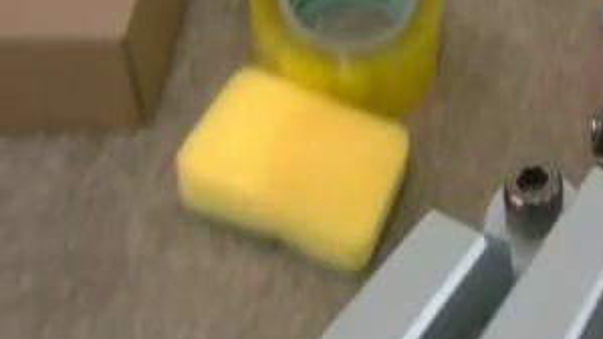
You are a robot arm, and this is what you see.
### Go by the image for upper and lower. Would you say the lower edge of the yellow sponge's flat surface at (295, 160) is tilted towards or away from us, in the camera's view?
towards us

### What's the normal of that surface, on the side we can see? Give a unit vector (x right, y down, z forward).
(-0.07, -0.57, -0.82)

